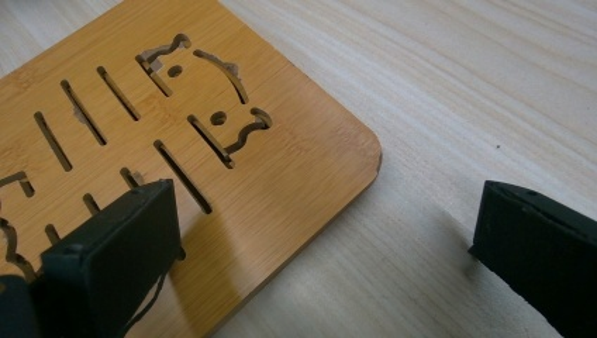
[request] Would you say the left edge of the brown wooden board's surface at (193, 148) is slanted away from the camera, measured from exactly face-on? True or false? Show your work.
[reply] Normal (right, down, forward): [-0.10, -0.36, -0.93]
Result: true
